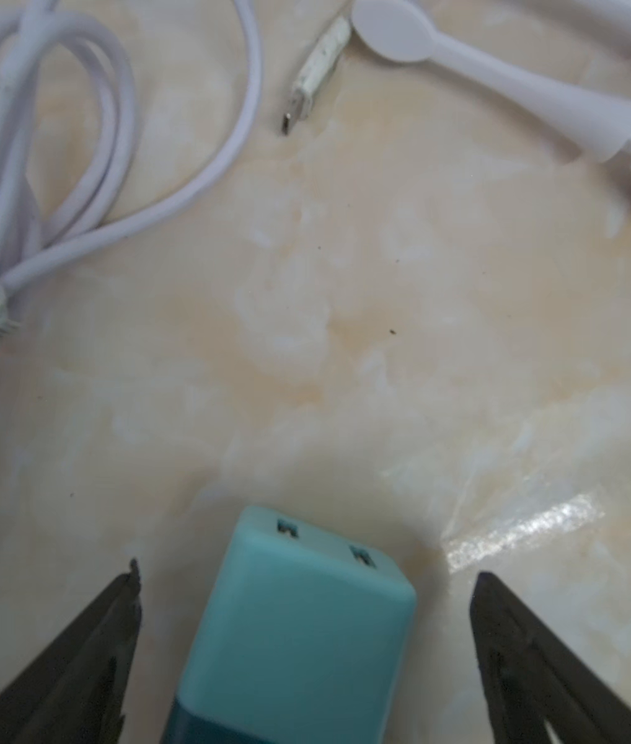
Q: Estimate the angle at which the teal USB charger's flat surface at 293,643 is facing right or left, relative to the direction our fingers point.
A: 7° right.
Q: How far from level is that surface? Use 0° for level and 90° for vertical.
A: 7°.
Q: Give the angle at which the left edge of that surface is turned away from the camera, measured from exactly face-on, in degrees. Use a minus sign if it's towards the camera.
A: -4
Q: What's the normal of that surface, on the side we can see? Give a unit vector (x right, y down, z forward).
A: x=0.11, y=-0.14, z=-0.98
